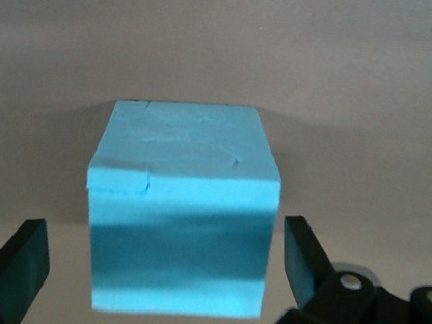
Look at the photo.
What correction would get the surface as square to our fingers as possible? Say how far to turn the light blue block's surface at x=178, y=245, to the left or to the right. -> turn it to the right by 1 degree
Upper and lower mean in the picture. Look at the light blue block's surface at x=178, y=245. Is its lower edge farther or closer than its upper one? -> farther
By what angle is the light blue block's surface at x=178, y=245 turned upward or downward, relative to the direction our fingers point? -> downward by 11 degrees
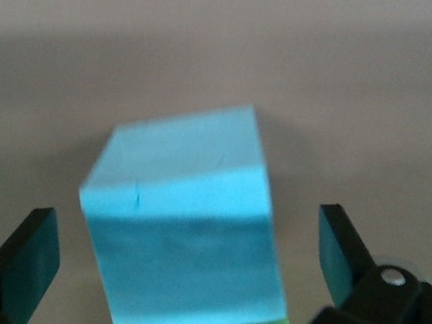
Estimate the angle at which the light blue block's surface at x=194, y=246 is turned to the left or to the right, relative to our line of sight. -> to the left by 5 degrees
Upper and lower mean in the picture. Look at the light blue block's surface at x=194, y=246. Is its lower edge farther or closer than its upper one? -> farther
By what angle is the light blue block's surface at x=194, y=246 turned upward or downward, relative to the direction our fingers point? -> downward by 3 degrees
